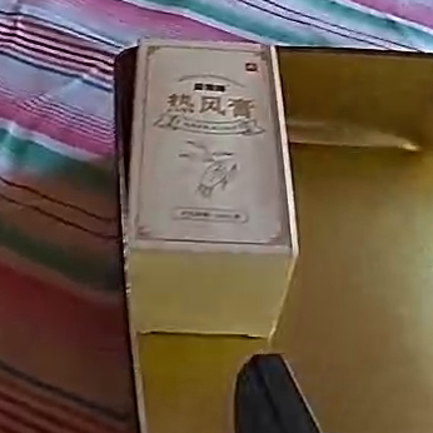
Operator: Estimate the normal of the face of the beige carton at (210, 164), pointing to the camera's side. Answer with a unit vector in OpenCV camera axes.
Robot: x=0.11, y=-0.60, z=-0.79
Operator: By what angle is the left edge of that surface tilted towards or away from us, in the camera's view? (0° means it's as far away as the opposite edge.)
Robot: towards us by 8°
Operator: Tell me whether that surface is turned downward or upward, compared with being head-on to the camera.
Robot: upward
